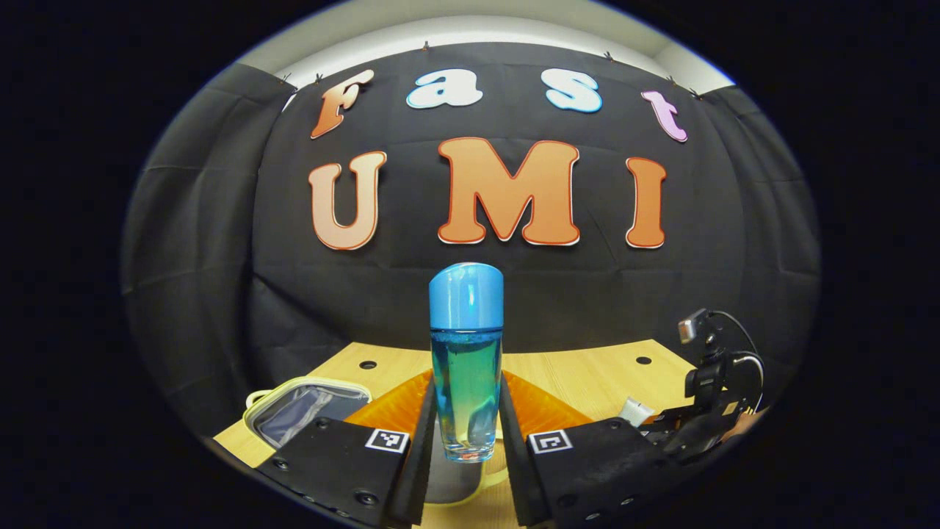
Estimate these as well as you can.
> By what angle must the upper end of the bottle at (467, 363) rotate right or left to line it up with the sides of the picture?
turn it left by 1 deg
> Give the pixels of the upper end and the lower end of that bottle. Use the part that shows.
(469, 262) and (466, 462)
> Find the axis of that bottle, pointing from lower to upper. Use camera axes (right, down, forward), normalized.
x=0.01, y=-0.99, z=0.11
